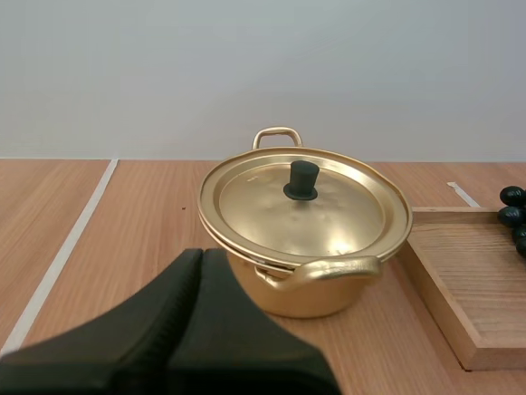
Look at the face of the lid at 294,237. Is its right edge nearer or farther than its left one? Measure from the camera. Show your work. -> Normal (right, down, forward): x=0.09, y=-0.82, z=-0.57
Result: Farther.
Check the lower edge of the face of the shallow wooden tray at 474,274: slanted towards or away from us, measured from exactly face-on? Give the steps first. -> Normal (right, down, forward): x=0.06, y=-0.83, z=-0.55
Result: Towards us.
